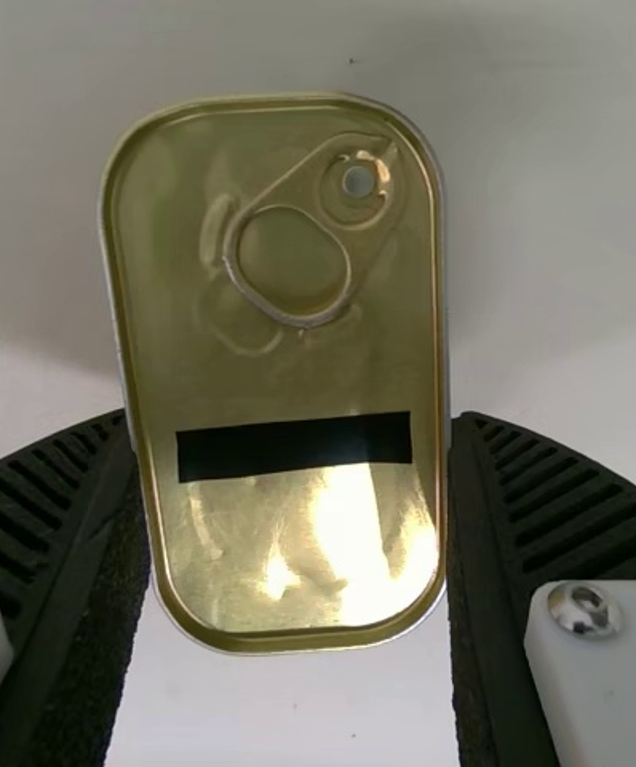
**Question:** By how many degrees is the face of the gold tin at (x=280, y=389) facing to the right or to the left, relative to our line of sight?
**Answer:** Left by 4°.

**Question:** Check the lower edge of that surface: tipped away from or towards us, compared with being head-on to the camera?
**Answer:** Away.

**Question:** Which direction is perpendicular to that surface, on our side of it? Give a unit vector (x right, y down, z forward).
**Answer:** [0.00, 0.18, -0.98]

